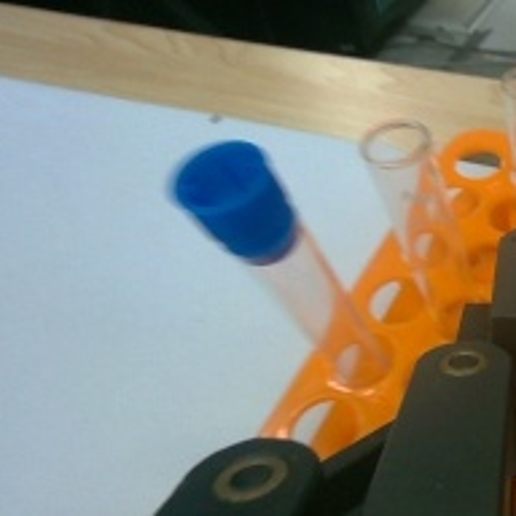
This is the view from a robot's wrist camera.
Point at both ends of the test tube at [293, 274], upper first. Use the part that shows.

[200, 151] and [378, 383]

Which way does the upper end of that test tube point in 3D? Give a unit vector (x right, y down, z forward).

[-0.41, -0.55, -0.73]

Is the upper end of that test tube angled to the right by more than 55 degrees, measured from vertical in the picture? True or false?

False

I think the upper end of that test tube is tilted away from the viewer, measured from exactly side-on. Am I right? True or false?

False

